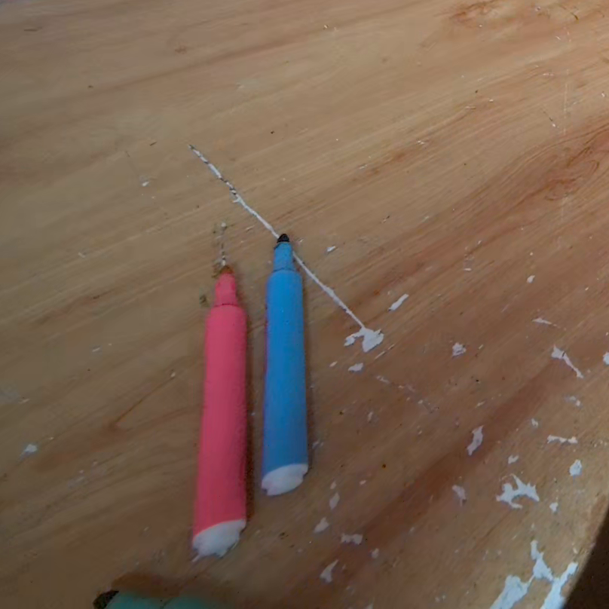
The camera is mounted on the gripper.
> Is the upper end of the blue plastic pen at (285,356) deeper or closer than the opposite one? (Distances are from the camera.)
Deeper
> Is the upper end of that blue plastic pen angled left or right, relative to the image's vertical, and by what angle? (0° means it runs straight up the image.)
0 deg
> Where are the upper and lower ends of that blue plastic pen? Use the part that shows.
(284,234) and (286,492)
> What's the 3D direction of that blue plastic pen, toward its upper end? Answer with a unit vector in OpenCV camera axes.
x=-0.09, y=-0.84, z=0.53
